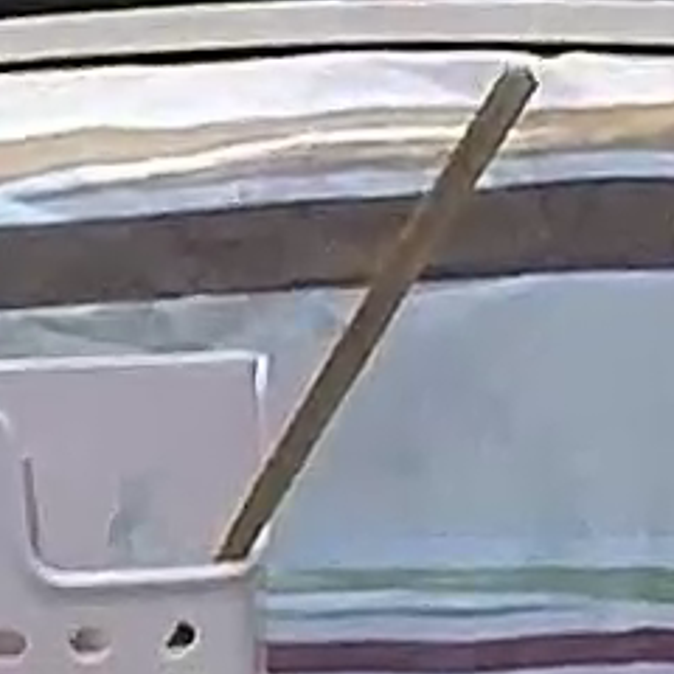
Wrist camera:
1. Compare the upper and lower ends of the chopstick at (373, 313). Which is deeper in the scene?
the lower end
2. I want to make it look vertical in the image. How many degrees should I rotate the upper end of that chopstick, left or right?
turn it left by 31°
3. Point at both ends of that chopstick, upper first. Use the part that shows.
(525, 65) and (222, 564)
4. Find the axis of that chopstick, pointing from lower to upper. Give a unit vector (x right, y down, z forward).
[0.46, -0.77, -0.45]
